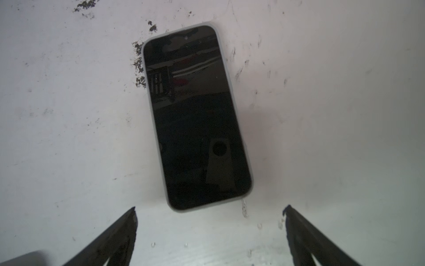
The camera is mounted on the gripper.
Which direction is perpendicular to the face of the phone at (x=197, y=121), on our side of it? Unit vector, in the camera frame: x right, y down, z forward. (-0.06, -0.11, -0.99)
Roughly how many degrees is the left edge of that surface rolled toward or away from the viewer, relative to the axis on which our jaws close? 3° away.
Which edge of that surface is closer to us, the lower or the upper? Lower.
